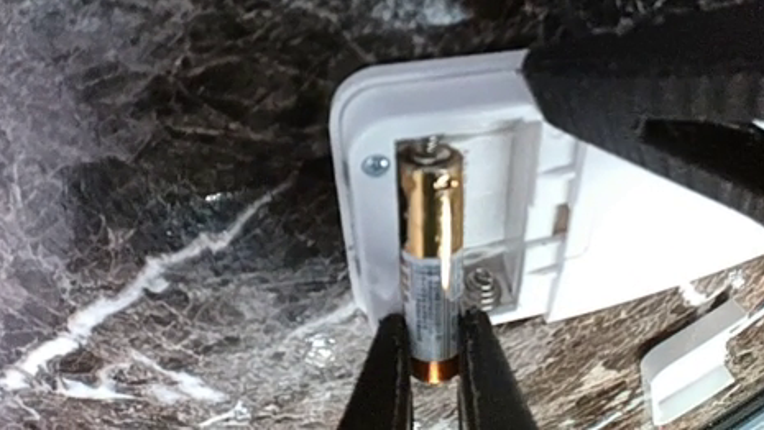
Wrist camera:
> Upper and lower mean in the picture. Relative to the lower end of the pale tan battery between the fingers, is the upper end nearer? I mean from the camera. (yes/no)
Yes.
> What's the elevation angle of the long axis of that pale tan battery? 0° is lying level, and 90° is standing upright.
15°.
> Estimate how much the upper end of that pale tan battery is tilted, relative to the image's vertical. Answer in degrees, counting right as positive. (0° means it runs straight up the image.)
-2
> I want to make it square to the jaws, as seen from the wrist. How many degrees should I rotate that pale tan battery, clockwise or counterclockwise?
Turn it clockwise by 1°.
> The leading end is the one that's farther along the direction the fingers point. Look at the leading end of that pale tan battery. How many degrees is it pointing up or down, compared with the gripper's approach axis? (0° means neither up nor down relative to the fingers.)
Up by 75°.
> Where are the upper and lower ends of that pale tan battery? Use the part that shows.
column 429, row 138 and column 436, row 383
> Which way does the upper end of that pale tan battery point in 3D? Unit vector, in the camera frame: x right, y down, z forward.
[-0.05, -0.89, -0.45]
